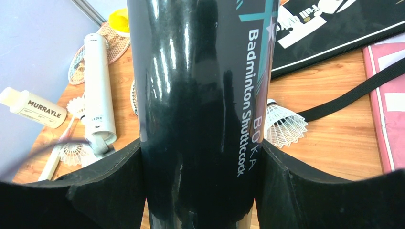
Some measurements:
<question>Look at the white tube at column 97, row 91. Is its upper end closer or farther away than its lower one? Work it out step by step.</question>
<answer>Ends: upper column 94, row 33; lower column 101, row 145
Axis, lower to upper (right, down, forward): [-0.34, -0.76, 0.56]
Result: farther away</answer>
